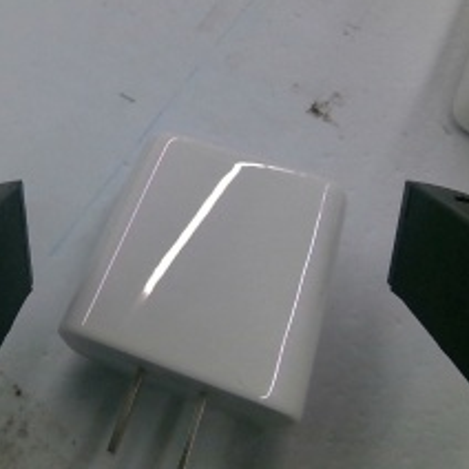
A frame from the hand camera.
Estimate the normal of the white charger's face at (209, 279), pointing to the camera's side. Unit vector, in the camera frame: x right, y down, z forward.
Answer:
x=0.13, y=-0.43, z=-0.89
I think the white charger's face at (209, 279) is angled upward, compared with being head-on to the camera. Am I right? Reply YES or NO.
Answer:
YES
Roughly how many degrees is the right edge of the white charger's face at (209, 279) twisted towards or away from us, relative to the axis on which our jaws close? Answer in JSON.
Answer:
{"direction": "away", "degrees": 1}
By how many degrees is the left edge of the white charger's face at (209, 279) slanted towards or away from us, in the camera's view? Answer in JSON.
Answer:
{"direction": "towards", "degrees": 5}
